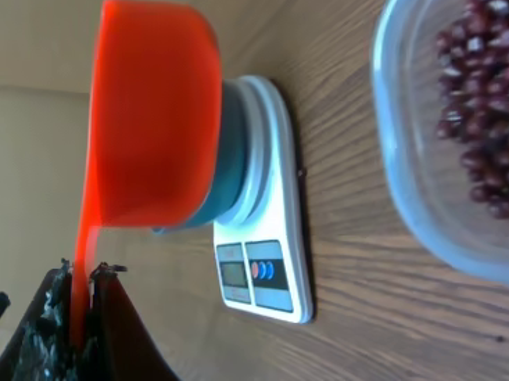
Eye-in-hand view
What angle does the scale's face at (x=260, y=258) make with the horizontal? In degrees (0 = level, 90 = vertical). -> 7°
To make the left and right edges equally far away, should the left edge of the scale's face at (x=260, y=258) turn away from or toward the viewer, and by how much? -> Turn it 63° toward the viewer
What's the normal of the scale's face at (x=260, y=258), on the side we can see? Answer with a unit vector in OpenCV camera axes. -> (-0.89, 0.07, -0.46)
